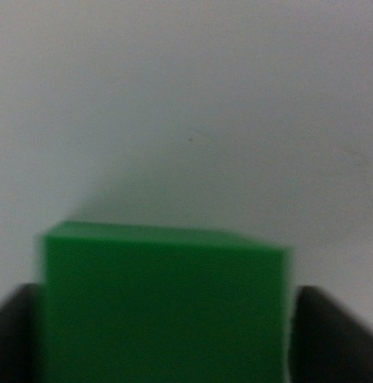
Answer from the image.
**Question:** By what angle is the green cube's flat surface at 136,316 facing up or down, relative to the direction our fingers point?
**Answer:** Up by 21 deg.

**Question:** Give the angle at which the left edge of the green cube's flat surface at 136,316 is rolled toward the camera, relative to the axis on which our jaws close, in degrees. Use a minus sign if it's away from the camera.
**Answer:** 2

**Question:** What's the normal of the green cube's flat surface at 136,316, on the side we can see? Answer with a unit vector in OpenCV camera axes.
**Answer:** [0.13, -0.02, -0.99]

